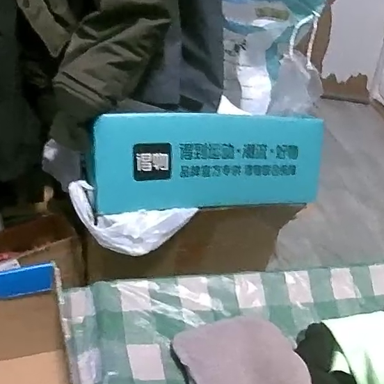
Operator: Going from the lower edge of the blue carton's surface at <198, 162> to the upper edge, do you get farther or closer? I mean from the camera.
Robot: Closer
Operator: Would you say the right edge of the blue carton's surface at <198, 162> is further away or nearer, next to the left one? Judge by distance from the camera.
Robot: Further away
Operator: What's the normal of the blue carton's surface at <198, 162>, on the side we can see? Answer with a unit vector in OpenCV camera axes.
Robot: x=0.33, y=0.32, z=-0.89
